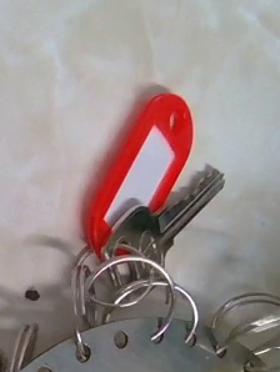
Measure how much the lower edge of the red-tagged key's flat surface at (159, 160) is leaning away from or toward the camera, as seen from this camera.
away by 4 degrees
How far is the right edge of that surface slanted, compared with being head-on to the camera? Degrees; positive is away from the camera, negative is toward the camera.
48
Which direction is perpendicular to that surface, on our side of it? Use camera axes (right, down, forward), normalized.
[0.72, 0.09, -0.69]
